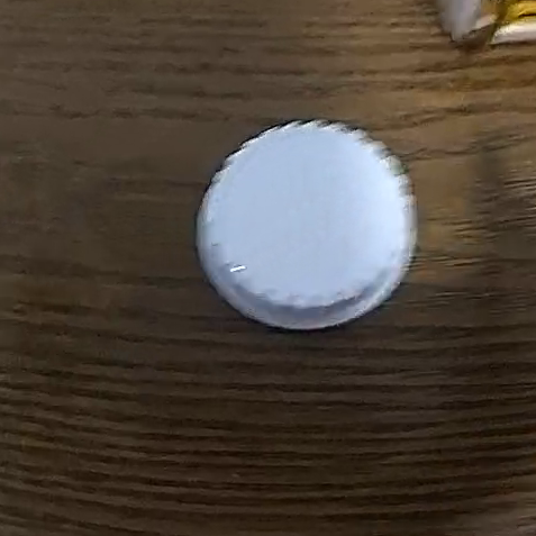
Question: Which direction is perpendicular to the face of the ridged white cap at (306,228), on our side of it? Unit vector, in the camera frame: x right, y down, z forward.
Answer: [0.02, -0.20, -0.98]

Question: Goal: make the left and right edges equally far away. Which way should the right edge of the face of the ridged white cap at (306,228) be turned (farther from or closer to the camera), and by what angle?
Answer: Turn it 4° closer to the camera

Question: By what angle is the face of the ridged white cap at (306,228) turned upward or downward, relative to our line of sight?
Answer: 15° up

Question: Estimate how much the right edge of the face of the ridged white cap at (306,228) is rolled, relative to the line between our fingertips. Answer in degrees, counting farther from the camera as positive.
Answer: 0

